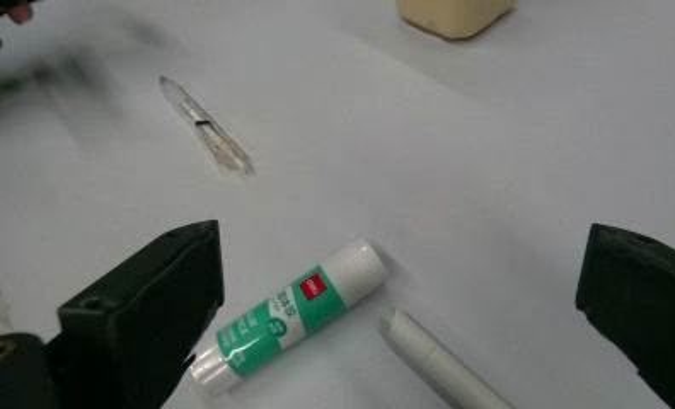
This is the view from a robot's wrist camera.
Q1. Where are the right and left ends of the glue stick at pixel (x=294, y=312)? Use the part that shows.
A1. (x=379, y=255) and (x=194, y=380)

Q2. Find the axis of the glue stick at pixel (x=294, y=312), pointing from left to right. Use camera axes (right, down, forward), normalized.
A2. x=0.84, y=-0.53, z=0.16

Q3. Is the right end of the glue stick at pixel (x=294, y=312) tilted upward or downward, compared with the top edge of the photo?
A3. up

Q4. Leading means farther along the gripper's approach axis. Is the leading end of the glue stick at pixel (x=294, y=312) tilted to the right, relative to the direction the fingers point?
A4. yes

